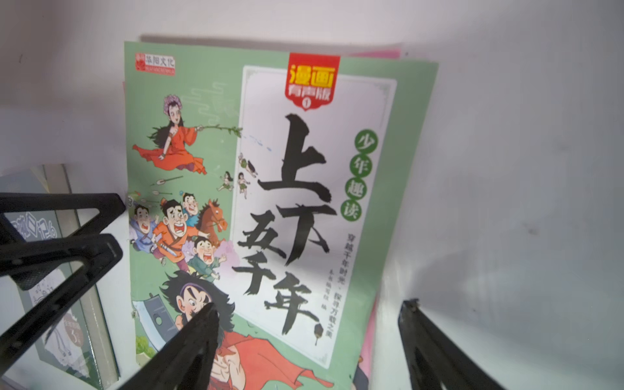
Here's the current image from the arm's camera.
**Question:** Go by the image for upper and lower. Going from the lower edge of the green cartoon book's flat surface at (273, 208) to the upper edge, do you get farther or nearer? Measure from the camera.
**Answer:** Nearer.

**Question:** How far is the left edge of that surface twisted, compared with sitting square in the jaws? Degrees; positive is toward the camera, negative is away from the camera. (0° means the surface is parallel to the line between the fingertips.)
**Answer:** -21

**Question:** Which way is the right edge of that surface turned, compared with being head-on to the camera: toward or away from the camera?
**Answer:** Toward.

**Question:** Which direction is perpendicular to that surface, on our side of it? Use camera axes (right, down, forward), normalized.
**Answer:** [-0.35, 0.20, -0.92]

